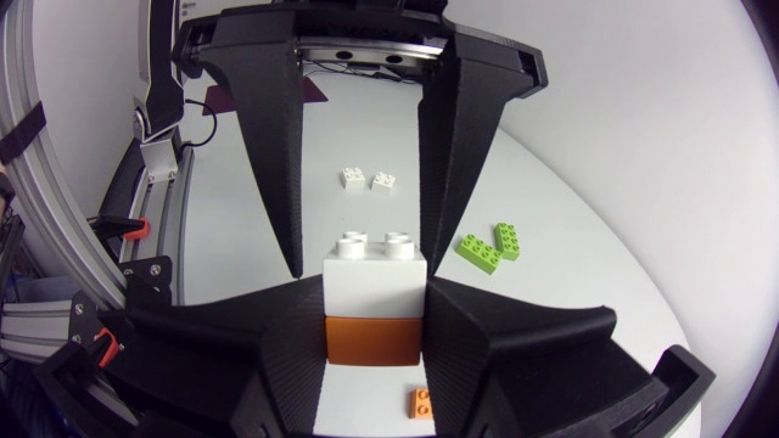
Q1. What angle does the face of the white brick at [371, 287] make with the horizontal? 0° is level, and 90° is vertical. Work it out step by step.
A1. Normal (right, down, forward): x=0.05, y=0.07, z=-1.00
Up: x=0.21, y=-0.70, z=-0.68
Result: 50°.

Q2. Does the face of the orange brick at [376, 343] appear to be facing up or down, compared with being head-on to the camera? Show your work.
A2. Normal (right, down, forward): x=0.04, y=0.14, z=-0.99
Result: Down.

